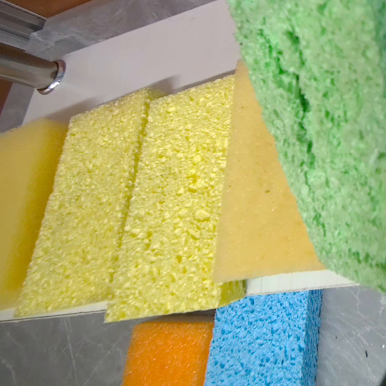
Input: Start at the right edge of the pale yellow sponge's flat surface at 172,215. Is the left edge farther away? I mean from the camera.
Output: yes
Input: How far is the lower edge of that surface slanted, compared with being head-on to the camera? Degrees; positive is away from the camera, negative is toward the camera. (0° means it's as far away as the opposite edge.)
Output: -9
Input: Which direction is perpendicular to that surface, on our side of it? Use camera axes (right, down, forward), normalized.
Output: x=-0.79, y=-0.13, z=-0.60
